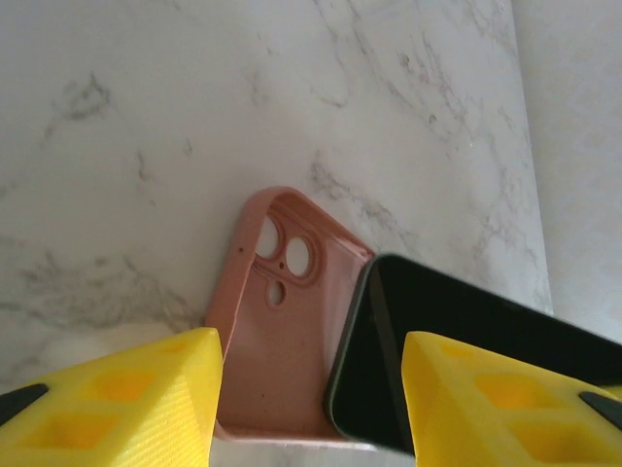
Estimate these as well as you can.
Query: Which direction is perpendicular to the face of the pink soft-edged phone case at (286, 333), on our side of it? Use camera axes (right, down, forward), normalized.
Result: x=0.76, y=-0.14, z=-0.63
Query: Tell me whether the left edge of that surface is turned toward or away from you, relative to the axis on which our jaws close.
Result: Toward
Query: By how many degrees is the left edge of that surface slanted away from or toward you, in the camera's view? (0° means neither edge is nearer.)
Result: 46° toward
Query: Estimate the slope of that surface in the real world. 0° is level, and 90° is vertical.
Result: 2°
